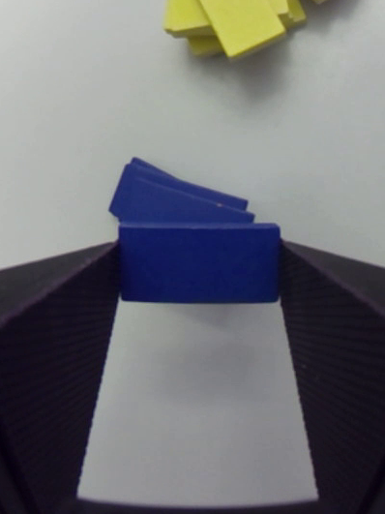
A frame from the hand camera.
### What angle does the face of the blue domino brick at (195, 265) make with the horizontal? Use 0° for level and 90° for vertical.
11 degrees

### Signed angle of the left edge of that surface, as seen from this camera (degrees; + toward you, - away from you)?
-3

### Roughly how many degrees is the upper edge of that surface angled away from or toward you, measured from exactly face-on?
10 degrees toward me

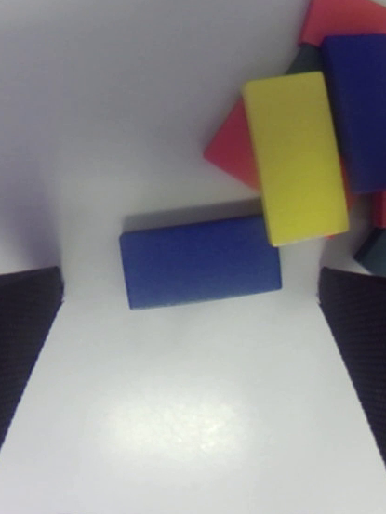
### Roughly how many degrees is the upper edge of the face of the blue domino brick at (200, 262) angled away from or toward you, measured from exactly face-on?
14 degrees toward me

